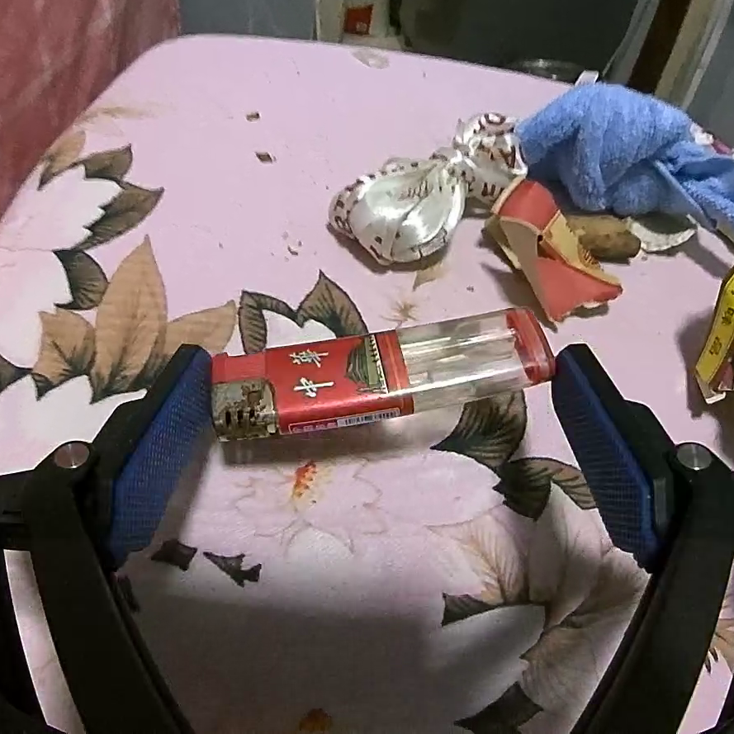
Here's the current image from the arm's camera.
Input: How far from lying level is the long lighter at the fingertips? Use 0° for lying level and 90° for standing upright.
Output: 11 degrees
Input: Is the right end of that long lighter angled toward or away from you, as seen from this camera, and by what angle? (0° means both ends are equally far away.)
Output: 6 degrees away
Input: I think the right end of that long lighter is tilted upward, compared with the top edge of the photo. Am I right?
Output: yep
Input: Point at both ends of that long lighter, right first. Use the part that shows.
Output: [548, 336] and [210, 407]
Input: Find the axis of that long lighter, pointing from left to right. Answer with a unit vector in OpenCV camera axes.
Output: x=0.98, y=-0.20, z=0.08
